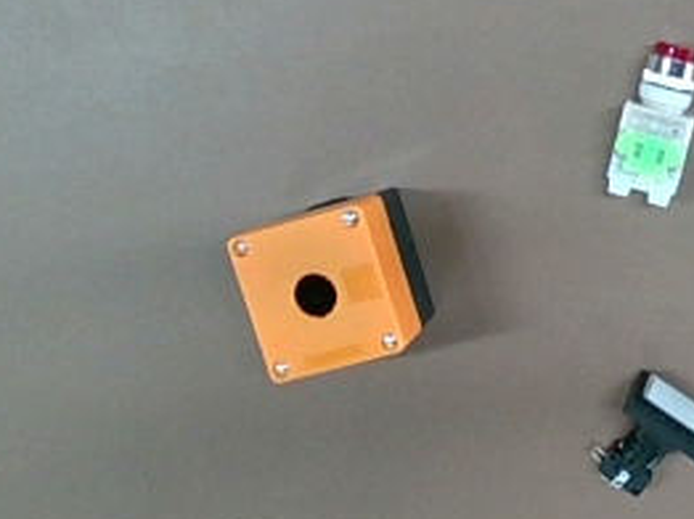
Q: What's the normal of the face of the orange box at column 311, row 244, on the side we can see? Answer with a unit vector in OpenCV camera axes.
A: x=-0.31, y=0.21, z=-0.93
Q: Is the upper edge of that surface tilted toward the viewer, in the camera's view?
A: Yes.
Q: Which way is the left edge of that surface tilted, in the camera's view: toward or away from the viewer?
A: Away.
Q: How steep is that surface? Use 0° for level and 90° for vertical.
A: 1°.
